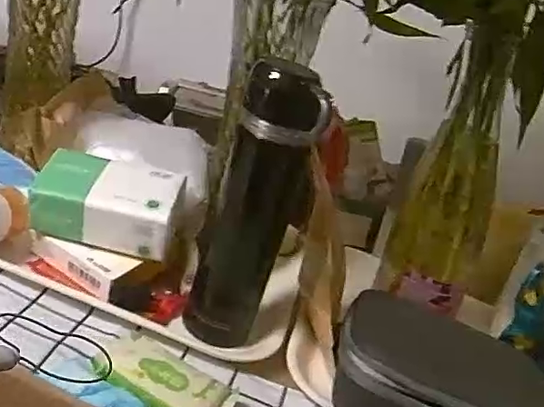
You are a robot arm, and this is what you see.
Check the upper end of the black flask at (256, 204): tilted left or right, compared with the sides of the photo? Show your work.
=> Ends: upper (293, 63); lower (208, 343)
Result: right
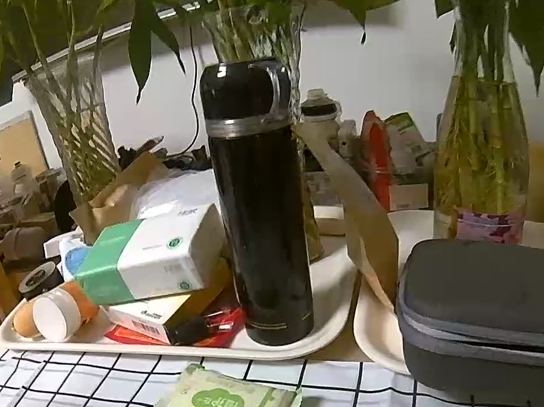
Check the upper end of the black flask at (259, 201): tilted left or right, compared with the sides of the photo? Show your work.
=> Ends: upper (237, 60); lower (282, 345)
Result: left
